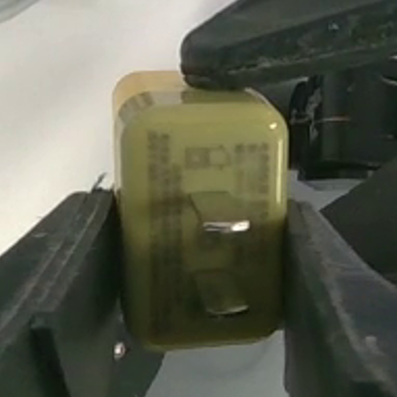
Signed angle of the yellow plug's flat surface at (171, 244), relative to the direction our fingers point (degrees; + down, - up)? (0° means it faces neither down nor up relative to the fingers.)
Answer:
-37
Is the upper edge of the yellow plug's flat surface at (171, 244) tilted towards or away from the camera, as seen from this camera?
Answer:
Towards.
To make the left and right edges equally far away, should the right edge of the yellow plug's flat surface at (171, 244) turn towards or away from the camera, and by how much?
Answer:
Turn it towards the camera by 4°.
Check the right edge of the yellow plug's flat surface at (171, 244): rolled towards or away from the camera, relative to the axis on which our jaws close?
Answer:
Away.
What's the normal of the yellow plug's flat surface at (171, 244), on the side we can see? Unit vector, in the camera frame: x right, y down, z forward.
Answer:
x=0.10, y=0.33, z=-0.94
